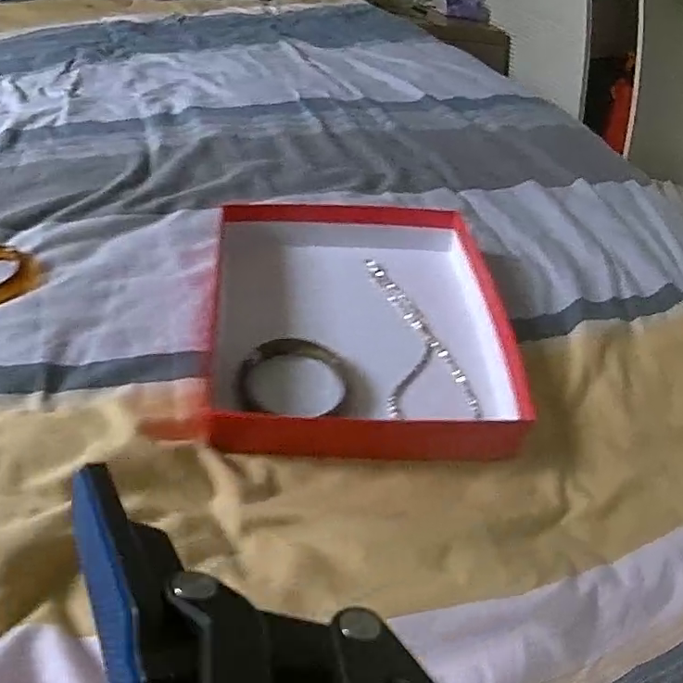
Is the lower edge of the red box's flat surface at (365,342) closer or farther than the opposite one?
Closer.

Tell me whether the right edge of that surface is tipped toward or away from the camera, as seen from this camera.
Away.

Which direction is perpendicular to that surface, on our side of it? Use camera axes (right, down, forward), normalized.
[0.17, -0.69, -0.70]

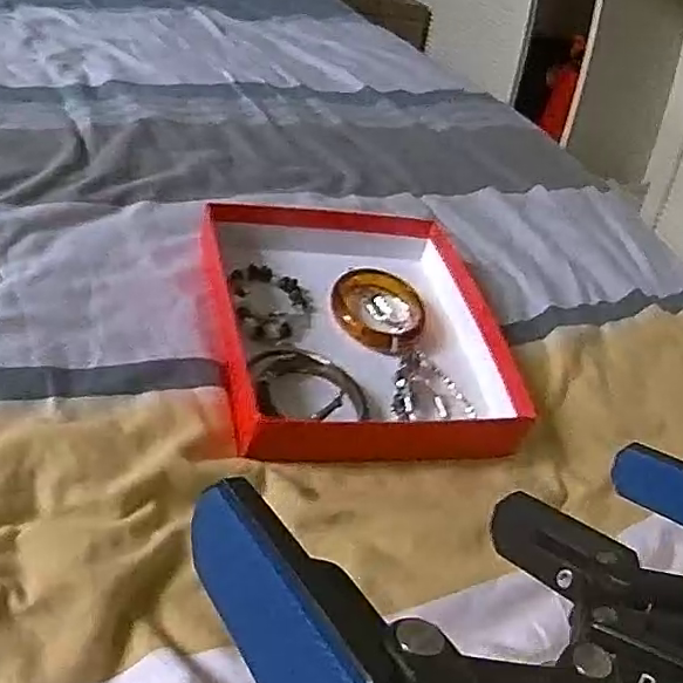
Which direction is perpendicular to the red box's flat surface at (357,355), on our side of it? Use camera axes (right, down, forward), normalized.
[0.34, -0.72, -0.60]

